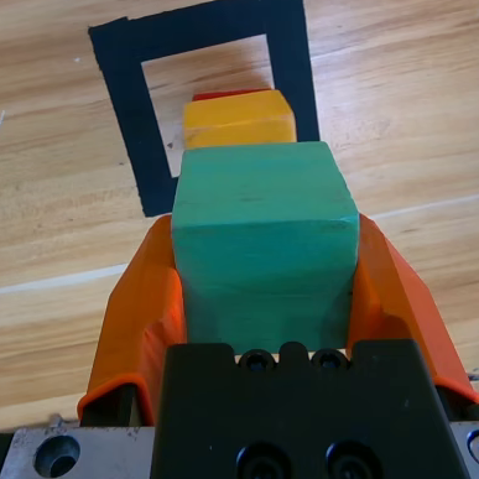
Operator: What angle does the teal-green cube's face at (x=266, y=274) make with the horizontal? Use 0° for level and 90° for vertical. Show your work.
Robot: Normal (right, down, forward): x=0.02, y=0.53, z=-0.85
Up: x=0.06, y=0.49, z=-0.87
Result: 4°
